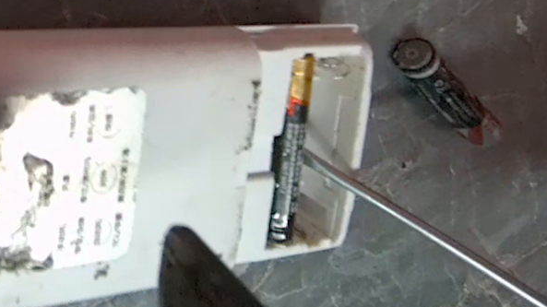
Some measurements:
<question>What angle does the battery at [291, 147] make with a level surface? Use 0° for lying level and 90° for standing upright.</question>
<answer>4 deg</answer>
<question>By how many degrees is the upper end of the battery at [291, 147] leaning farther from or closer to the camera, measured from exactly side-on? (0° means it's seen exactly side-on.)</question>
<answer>Closer to the camera by 16 deg</answer>
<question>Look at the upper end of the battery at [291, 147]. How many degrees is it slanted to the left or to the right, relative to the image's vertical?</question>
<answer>To the right by 8 deg</answer>
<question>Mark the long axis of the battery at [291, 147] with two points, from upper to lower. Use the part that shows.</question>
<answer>[304, 53] and [277, 247]</answer>
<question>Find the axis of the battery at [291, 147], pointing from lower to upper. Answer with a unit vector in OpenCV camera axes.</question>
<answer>(0.20, -0.94, -0.29)</answer>
